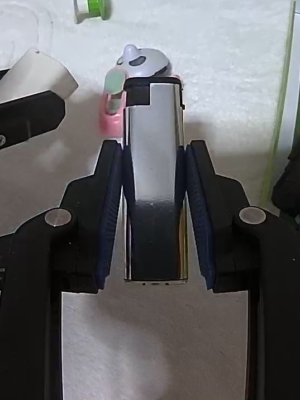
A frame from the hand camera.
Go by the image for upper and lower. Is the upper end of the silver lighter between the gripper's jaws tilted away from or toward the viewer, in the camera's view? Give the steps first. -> Ends: upper (153, 76); lower (157, 283)
Axis, lower to upper (right, down, forward): (-0.02, -1.00, 0.09)
Result: Away from the viewer
